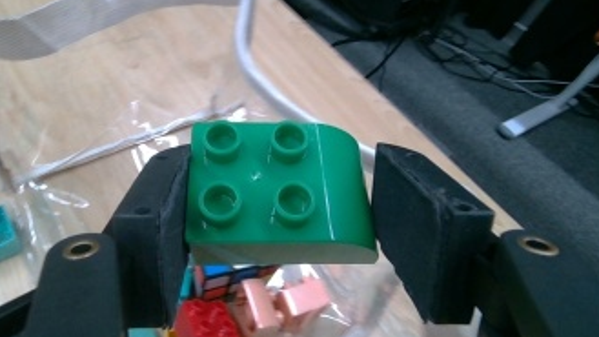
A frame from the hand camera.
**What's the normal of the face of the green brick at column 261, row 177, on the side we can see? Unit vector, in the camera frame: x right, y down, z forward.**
x=0.13, y=-0.48, z=-0.87

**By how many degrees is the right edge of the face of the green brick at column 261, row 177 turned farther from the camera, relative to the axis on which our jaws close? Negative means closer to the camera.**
1

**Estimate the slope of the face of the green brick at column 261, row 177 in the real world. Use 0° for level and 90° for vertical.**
12 deg

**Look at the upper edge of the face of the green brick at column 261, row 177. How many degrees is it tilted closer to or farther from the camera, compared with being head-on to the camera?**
27 deg farther from the camera

